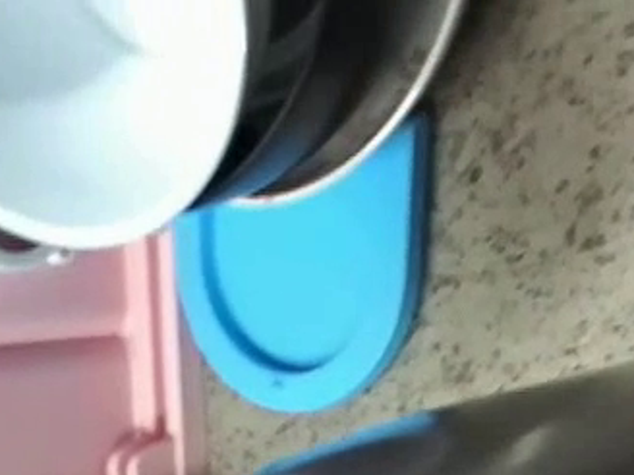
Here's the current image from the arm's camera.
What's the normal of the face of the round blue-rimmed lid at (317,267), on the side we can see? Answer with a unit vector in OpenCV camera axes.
x=-0.69, y=0.06, z=-0.72
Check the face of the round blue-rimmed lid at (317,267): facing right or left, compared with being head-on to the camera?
left
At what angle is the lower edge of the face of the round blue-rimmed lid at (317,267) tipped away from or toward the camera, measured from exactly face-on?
away from the camera by 6 degrees
